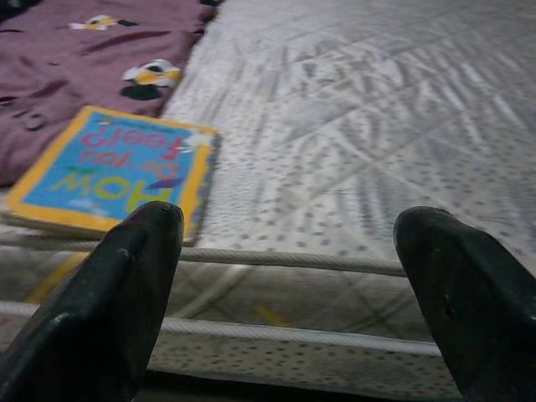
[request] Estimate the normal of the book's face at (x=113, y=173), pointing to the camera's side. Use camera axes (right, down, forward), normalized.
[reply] [0.20, -0.71, -0.67]
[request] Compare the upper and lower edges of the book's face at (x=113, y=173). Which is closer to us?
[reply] The lower edge
